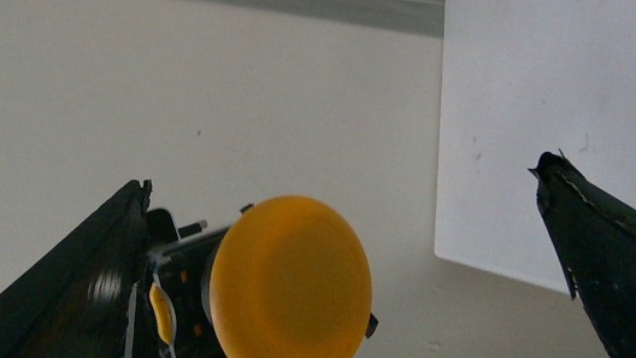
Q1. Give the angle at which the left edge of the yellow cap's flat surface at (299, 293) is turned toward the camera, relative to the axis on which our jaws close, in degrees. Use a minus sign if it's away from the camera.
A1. 12

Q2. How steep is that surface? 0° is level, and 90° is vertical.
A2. 81°

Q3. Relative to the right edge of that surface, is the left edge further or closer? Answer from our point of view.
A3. closer

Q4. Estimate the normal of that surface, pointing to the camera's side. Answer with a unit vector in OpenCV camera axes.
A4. [0.28, -0.11, -0.95]

